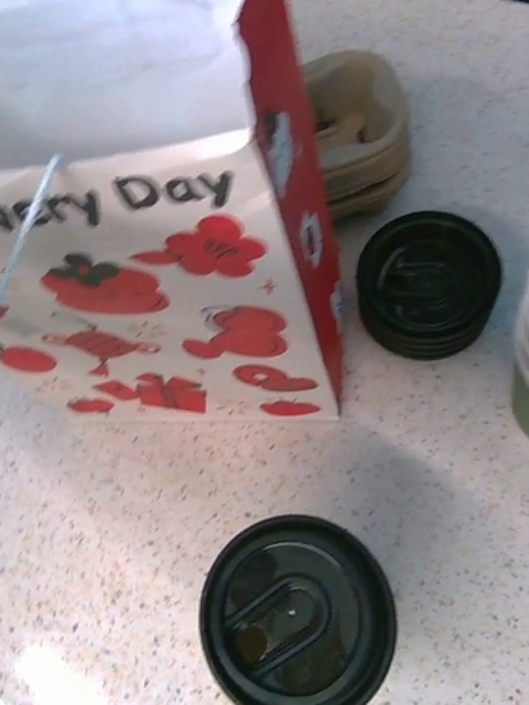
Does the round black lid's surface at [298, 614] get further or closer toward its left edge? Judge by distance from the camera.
Further.
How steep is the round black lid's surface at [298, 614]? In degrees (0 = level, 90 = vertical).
2°.
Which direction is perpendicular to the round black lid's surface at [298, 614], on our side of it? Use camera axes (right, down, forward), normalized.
(-0.20, -0.40, -0.89)
